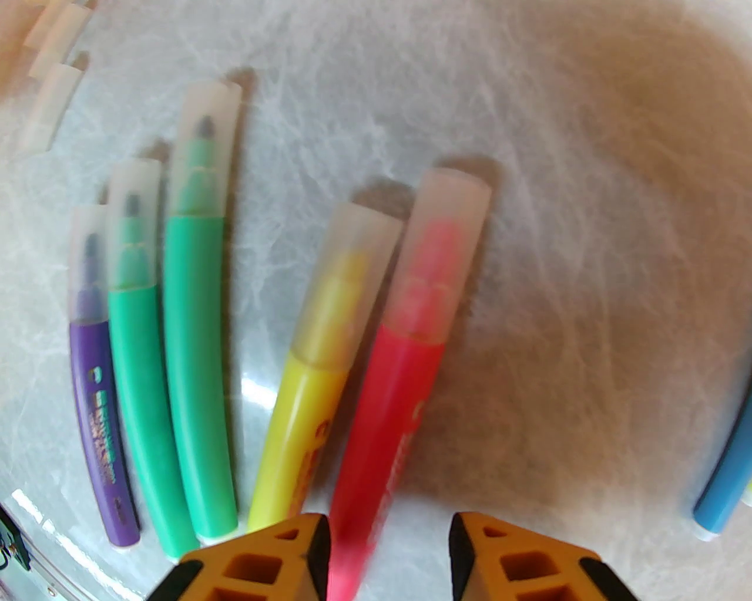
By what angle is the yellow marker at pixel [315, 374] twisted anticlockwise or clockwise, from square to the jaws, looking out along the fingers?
clockwise by 22°

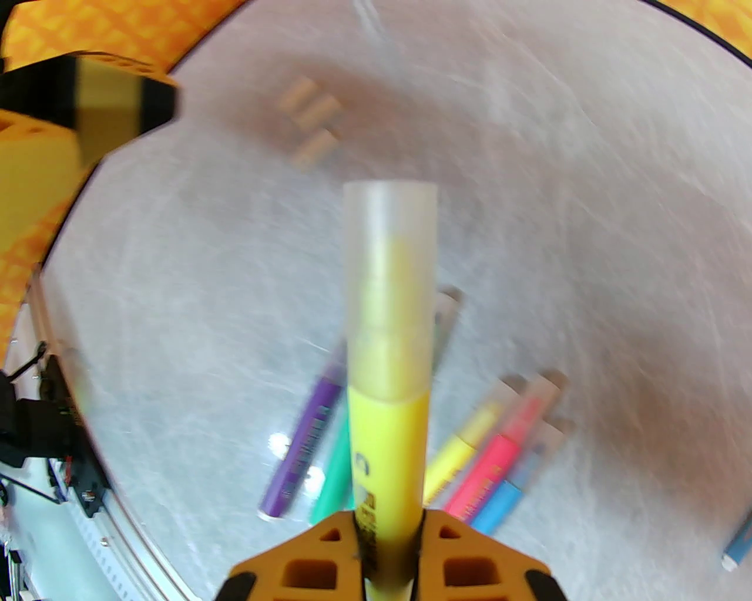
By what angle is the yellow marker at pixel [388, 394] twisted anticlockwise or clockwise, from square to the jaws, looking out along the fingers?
clockwise by 1°

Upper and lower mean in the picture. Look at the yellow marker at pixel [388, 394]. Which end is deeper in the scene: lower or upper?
the lower end

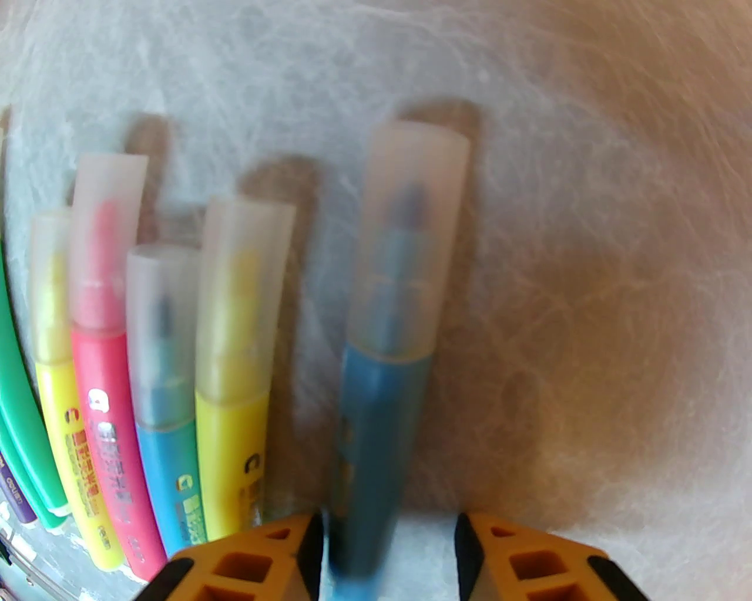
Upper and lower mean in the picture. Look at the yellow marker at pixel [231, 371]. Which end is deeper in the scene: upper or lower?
the lower end

